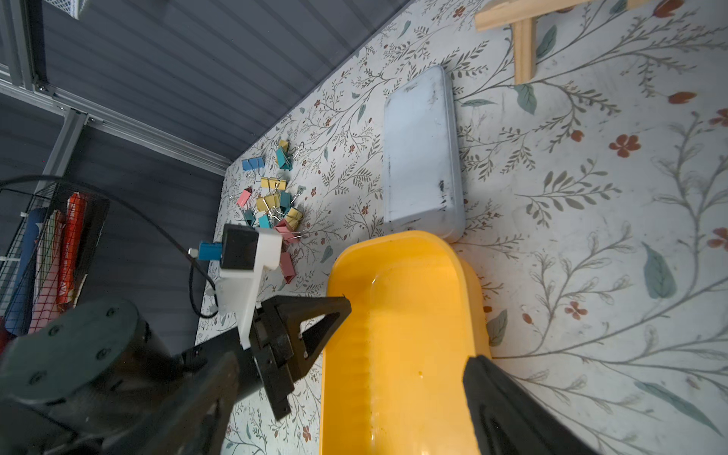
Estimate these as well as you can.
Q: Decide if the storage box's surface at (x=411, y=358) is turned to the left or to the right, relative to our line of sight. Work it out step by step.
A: Normal (right, down, forward): [-0.65, -0.23, -0.73]
Result: to the left
